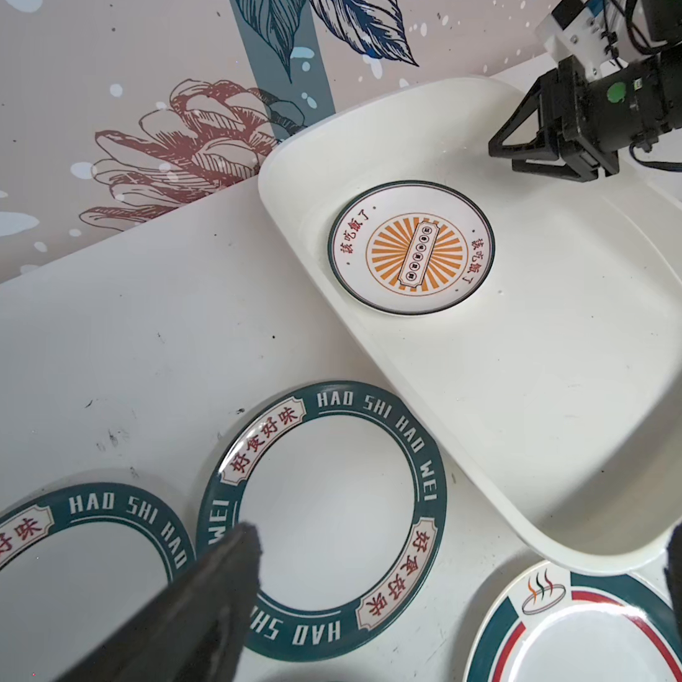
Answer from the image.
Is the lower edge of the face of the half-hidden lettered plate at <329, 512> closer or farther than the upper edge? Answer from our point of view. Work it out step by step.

Normal (right, down, forward): x=-0.16, y=-0.49, z=-0.86
Result: closer

